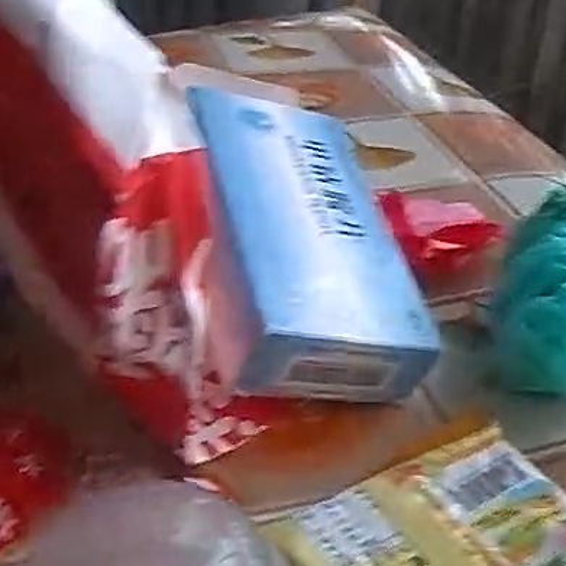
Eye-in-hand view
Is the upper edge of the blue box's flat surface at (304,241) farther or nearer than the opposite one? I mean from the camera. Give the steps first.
Normal (right, down, forward): [0.42, -0.69, -0.59]
Result: Farther
